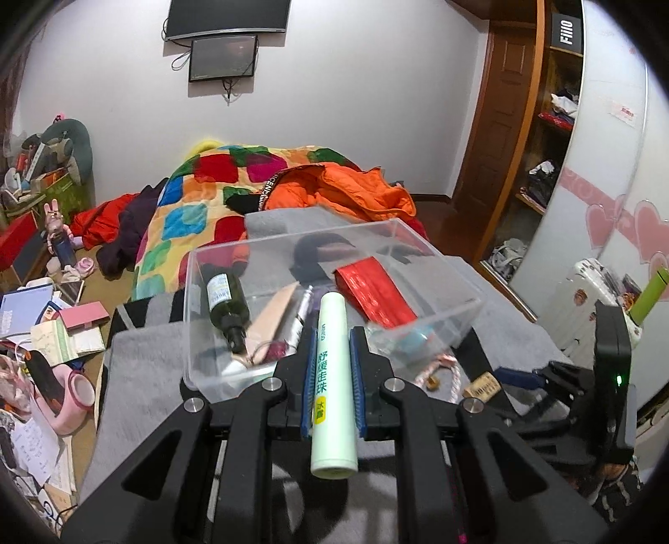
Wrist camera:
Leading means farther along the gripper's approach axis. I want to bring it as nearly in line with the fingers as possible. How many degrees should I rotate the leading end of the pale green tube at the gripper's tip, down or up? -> Turn it down by 11°.
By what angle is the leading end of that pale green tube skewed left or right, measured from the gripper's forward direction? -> 0°.
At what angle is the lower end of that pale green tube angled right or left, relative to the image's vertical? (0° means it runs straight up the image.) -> 0°.
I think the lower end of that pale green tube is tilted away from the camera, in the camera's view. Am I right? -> No.
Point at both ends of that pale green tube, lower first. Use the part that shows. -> (334, 479) and (333, 292)
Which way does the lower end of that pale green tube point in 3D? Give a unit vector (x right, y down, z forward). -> [0.01, 0.45, -0.89]
